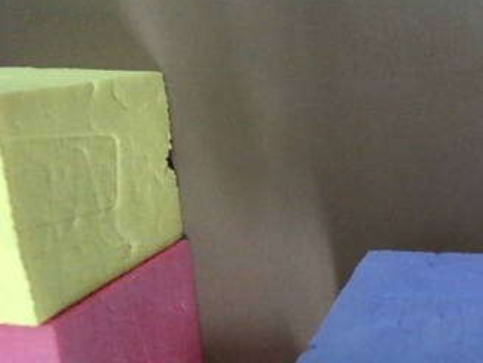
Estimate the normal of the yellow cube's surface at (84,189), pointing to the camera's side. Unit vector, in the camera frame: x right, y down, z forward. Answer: (0.87, 0.06, -0.48)
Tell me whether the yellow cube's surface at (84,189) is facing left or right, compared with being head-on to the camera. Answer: right
